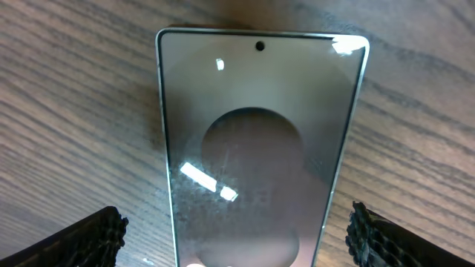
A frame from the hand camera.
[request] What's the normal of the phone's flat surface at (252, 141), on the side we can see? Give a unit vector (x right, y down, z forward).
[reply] [0.00, 0.38, -0.92]
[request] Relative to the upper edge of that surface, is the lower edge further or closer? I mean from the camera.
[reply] Further
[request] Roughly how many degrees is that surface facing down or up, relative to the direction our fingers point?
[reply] 3 deg up
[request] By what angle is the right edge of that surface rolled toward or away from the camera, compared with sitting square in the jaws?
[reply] 0 deg
